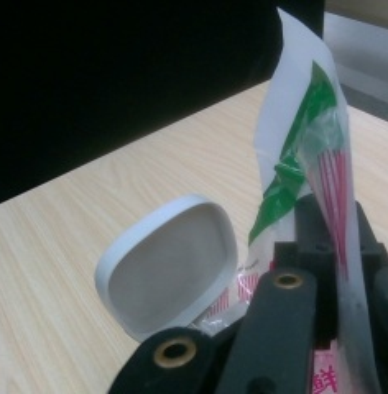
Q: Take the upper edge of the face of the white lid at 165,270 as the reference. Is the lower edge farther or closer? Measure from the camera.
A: Farther
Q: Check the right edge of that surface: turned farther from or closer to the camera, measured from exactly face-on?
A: Farther
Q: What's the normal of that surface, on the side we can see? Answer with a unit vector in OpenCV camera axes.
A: [0.65, 0.43, -0.62]
